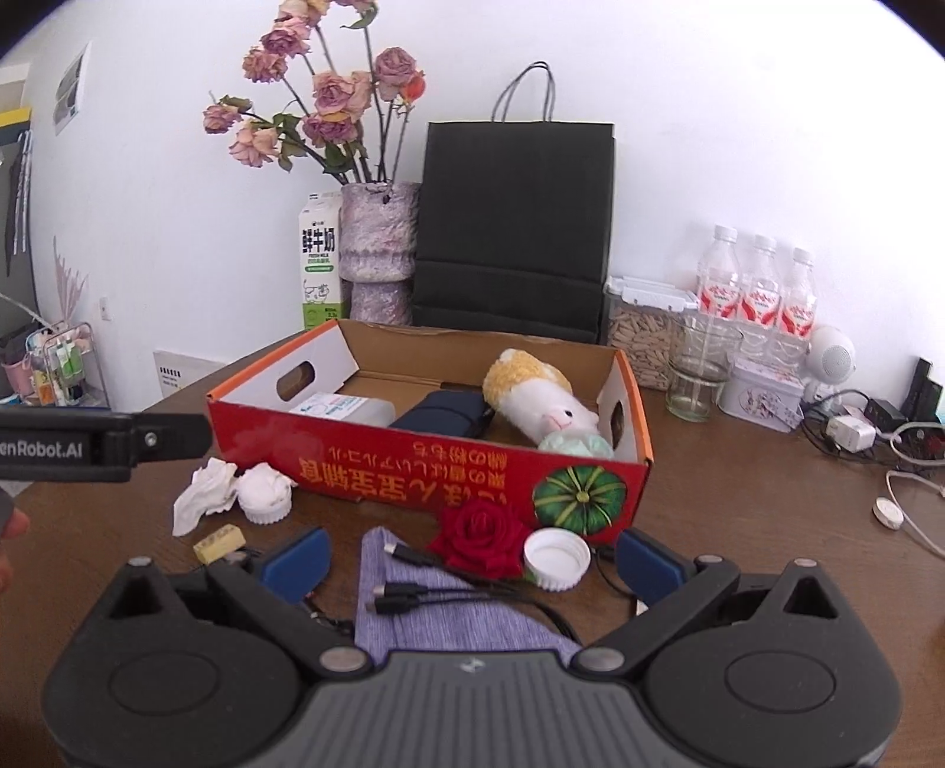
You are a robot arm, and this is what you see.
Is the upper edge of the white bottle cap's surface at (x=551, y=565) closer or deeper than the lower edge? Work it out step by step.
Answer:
Normal (right, down, forward): [0.03, -0.85, -0.52]
Result: Deeper.
